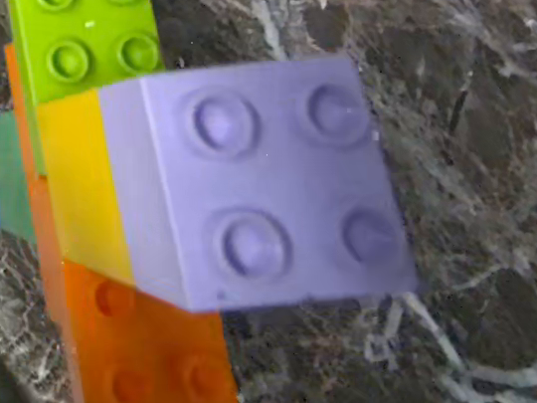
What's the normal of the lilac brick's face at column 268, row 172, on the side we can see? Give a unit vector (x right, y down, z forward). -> x=0.49, y=0.00, z=-0.87
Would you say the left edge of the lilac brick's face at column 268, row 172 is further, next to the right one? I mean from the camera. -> No.
